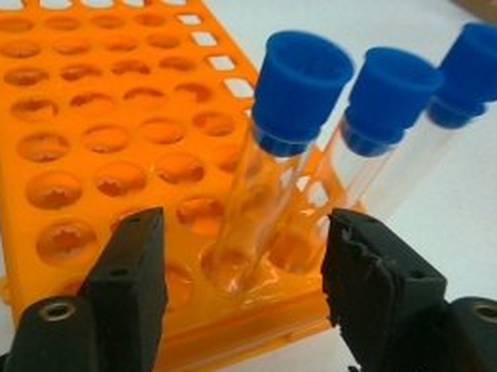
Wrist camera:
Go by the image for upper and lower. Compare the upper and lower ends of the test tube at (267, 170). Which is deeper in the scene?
lower
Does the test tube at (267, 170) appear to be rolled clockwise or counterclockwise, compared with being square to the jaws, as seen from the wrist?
CW
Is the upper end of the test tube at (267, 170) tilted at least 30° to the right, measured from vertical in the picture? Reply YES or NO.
NO
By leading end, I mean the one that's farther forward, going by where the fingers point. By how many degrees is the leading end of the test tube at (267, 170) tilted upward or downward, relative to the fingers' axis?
53° down
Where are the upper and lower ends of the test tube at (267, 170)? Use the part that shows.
(318, 37) and (222, 290)
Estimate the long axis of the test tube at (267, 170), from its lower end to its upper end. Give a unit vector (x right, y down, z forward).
(0.22, -0.65, -0.73)
